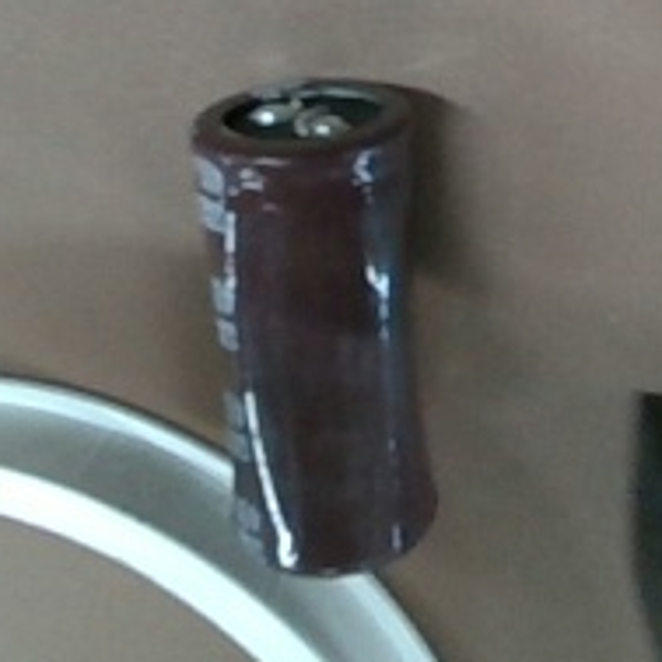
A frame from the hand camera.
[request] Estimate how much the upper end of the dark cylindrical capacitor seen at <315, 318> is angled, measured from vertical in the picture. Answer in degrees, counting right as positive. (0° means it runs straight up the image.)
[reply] -5
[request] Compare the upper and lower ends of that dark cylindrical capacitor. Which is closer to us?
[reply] Upper.
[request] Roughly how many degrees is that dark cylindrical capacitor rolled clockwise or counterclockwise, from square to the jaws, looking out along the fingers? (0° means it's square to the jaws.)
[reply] 3 deg counterclockwise.
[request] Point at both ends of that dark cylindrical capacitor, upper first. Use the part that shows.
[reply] <294, 82> and <337, 573>
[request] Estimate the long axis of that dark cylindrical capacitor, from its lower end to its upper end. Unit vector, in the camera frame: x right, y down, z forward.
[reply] [-0.08, -0.91, -0.40]
